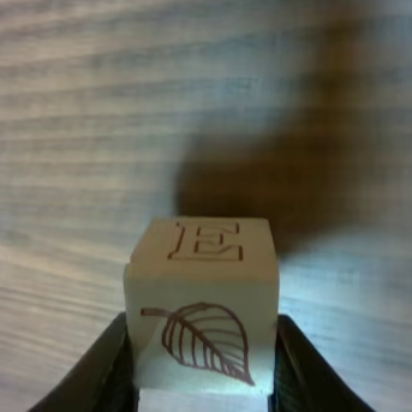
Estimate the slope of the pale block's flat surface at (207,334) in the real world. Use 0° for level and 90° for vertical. 16 degrees
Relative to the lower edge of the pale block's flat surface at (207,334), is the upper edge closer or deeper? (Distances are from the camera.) closer
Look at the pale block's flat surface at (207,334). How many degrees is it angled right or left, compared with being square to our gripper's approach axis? left by 1 degree
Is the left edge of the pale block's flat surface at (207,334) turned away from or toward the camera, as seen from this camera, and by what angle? away from the camera by 1 degree
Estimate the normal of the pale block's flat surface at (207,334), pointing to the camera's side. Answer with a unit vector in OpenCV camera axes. (-0.02, 0.26, -0.96)
